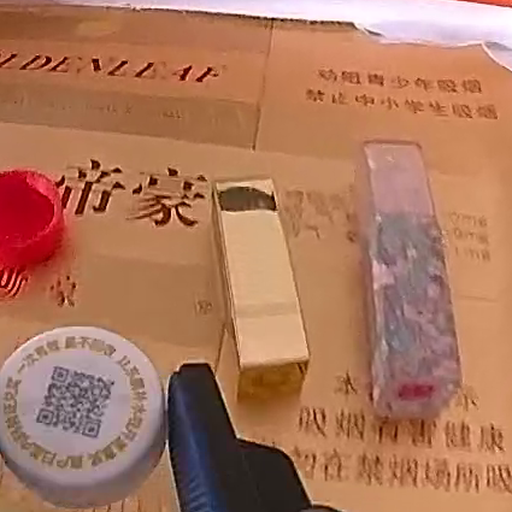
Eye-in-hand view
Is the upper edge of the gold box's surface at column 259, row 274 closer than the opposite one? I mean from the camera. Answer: No.
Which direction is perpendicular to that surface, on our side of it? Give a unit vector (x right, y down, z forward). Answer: x=-0.02, y=-0.58, z=-0.81
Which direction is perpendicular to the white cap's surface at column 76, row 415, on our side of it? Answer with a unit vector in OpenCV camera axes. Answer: x=0.09, y=-0.50, z=-0.86
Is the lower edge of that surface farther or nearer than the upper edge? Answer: Nearer.
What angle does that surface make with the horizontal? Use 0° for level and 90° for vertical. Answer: 9 degrees.
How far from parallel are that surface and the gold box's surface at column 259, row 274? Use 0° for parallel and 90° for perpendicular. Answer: 8 degrees.
